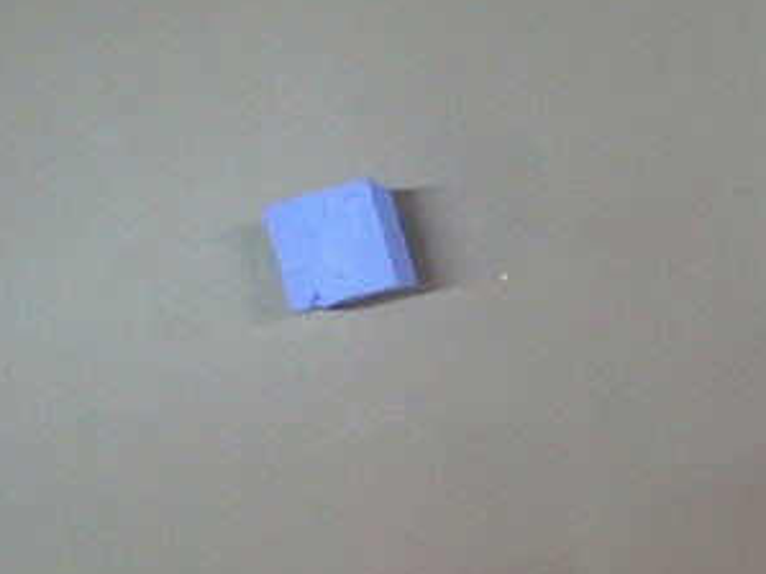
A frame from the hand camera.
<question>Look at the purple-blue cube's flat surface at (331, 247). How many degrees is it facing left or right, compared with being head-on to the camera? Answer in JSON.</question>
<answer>{"direction": "left", "degrees": 15}</answer>
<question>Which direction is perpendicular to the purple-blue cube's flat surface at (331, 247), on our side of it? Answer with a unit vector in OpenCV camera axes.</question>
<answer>(-0.22, 0.02, -0.98)</answer>
